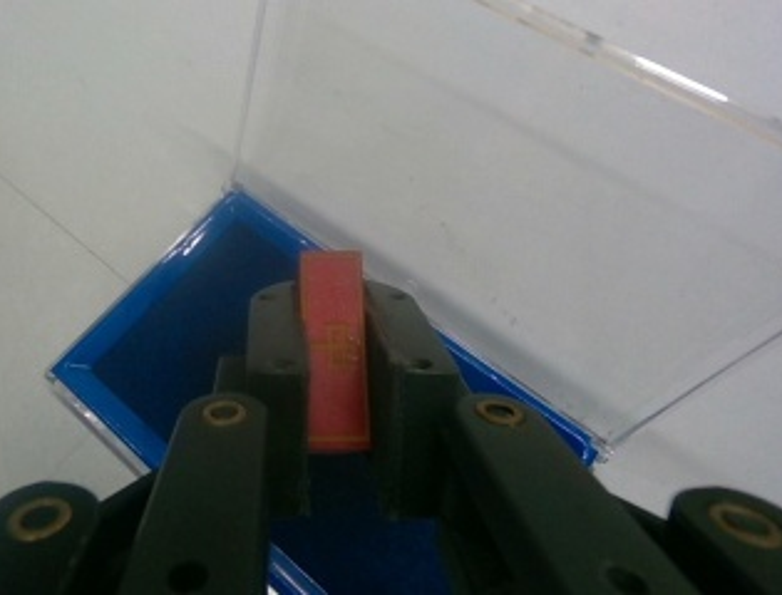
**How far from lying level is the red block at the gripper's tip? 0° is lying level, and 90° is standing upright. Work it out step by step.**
Ends: lower [344, 451]; upper [325, 250]
Axis, upper to lower (right, down, forward): x=0.12, y=0.93, z=-0.35
Up: x=0.13, y=-0.39, z=-0.91
Result: 2 deg

